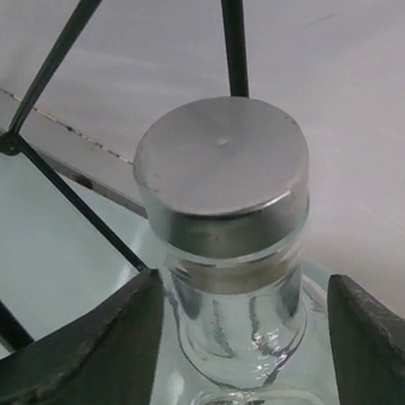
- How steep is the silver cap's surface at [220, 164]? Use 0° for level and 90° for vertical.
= 43 degrees
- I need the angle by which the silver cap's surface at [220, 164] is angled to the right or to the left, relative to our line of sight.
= Left by 7 degrees
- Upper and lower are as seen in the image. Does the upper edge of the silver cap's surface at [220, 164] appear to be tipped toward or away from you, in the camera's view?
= Away
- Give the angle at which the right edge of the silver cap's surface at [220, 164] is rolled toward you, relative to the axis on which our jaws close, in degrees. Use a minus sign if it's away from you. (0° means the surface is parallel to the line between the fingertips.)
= 3
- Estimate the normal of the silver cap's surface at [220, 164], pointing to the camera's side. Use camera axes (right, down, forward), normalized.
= [-0.12, -0.61, -0.79]
